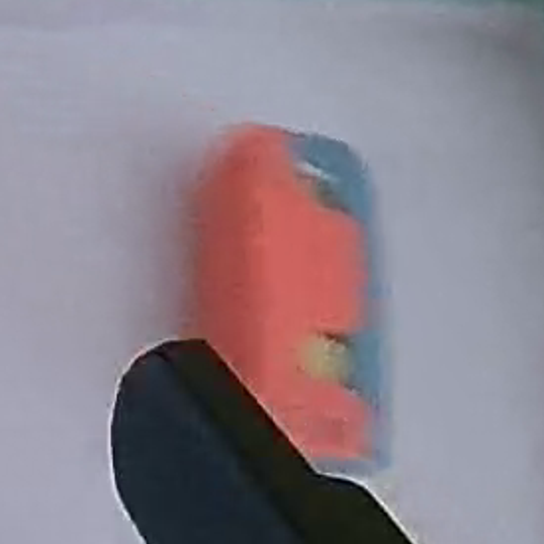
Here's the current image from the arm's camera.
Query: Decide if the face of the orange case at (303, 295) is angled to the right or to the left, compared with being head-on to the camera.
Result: Right.
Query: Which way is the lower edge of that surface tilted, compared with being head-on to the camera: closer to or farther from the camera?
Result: Closer.
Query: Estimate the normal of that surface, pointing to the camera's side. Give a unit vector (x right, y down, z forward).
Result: x=0.50, y=-0.36, z=-0.79
